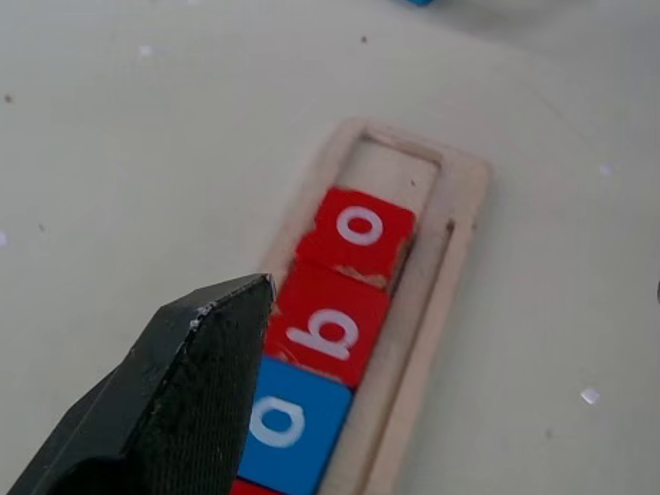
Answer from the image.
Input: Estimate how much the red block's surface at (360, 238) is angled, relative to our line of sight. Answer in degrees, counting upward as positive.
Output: 31
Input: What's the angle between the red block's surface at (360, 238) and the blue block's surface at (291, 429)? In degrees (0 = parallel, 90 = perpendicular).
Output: 4 degrees.
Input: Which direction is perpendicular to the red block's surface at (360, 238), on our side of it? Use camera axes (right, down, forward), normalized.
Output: (0.02, -0.49, -0.87)
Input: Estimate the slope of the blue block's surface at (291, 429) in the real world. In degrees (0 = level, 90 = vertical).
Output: 2 degrees.
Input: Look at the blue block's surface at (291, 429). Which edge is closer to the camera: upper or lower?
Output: The lower edge.
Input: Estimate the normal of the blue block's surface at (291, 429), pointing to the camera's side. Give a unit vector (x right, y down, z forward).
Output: (0.08, -0.52, -0.85)
